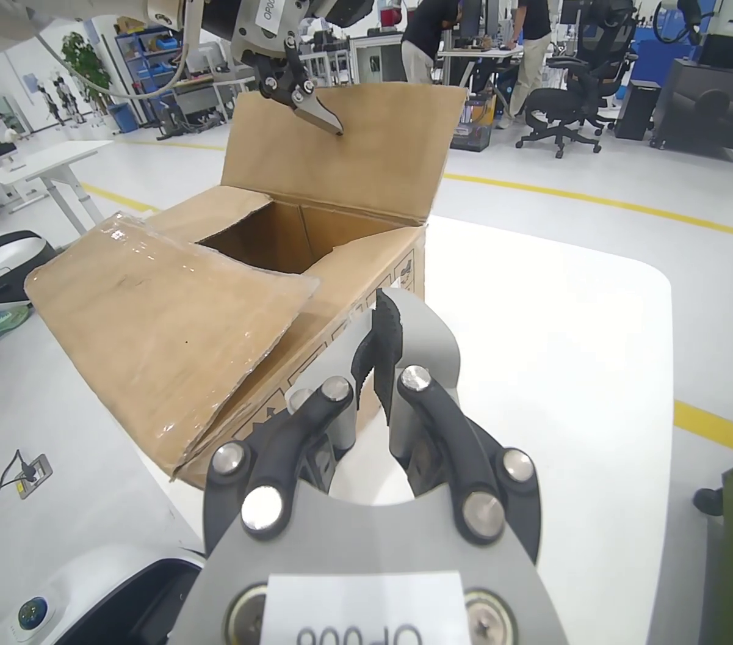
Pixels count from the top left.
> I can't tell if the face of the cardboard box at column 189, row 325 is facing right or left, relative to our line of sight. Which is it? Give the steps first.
Normal (right, down, forward): [-0.22, -0.57, -0.79]
Result: left
